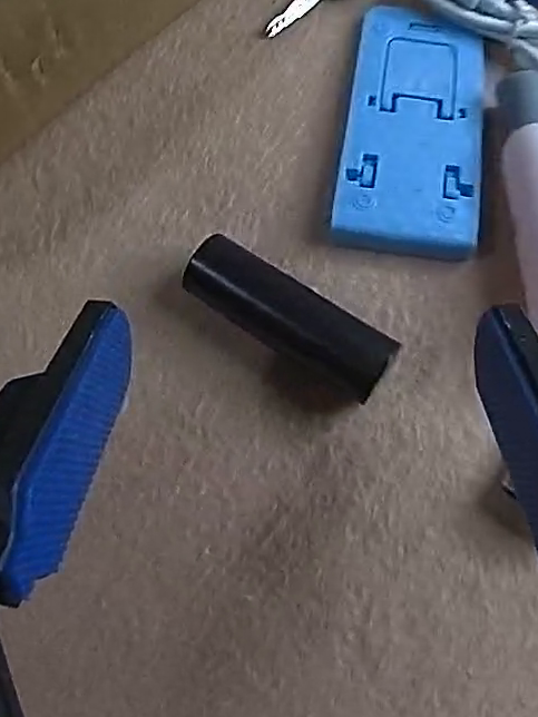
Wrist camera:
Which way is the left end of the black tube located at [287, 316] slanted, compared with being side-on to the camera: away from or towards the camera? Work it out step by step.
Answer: Ends: left [192, 253]; right [384, 377]
Axis, right to left (right, down, forward): (-0.81, -0.55, 0.19)
Result: away
